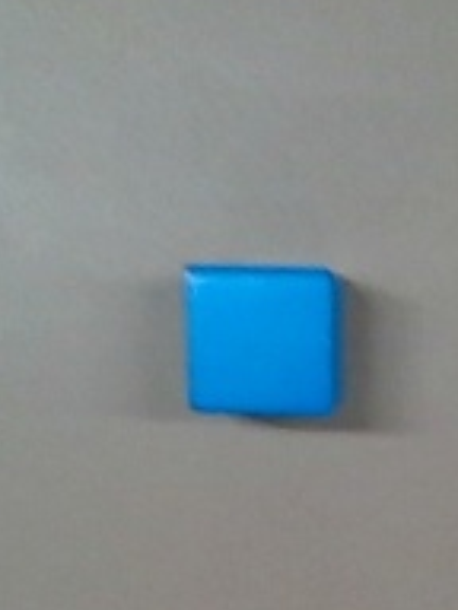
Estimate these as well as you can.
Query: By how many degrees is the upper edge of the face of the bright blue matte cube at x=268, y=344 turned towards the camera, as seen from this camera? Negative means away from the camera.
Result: 2
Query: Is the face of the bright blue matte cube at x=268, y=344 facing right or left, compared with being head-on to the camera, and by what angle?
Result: 7 degrees left
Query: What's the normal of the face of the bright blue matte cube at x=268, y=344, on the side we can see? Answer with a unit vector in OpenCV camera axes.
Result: [-0.16, 0.00, -0.99]
